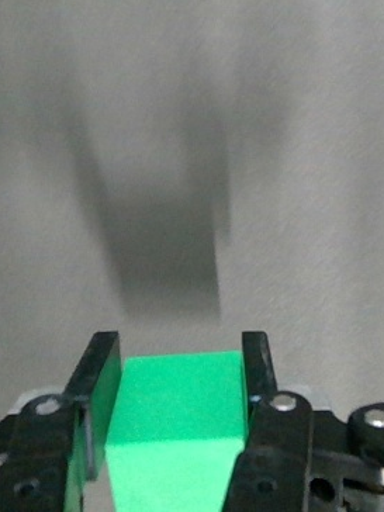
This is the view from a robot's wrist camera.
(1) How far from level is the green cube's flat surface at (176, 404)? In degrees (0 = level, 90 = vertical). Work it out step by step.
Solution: Normal (right, down, forward): [-0.10, -0.83, -0.55]
Up: [-0.07, 0.40, -0.92]
Result: 80°
